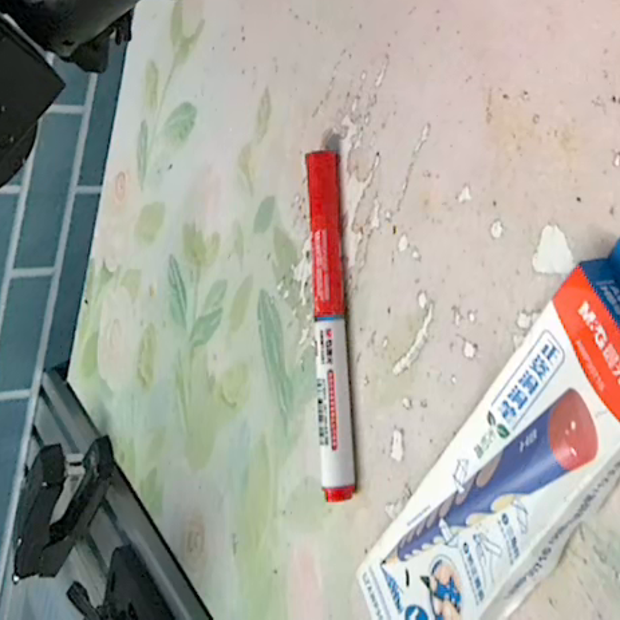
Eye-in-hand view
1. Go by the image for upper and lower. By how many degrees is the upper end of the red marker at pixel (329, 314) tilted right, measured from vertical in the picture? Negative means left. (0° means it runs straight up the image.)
-2
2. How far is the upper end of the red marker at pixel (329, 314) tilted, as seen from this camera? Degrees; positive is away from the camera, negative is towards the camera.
2
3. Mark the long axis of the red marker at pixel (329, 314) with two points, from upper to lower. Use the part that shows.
(322, 151) and (337, 501)
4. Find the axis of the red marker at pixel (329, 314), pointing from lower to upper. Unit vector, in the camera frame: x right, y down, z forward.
[-0.05, -1.00, 0.03]
